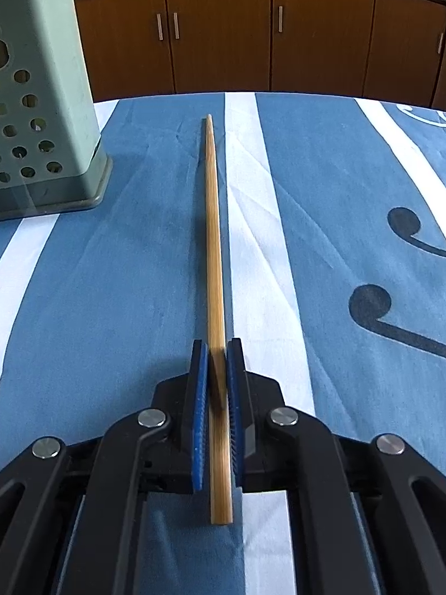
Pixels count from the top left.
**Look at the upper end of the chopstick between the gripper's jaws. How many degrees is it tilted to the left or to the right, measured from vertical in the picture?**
2° left

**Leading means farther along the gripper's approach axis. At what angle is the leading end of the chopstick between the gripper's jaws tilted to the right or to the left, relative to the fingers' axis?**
2° left

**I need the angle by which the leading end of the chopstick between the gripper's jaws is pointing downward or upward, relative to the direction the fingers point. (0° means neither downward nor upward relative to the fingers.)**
35° up

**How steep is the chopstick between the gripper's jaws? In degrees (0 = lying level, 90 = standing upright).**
0°

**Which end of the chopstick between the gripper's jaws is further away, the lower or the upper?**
upper

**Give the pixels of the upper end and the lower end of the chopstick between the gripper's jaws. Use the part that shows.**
<209, 114> and <222, 524>

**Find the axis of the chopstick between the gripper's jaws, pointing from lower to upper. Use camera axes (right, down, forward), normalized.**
[-0.04, -0.82, 0.57]

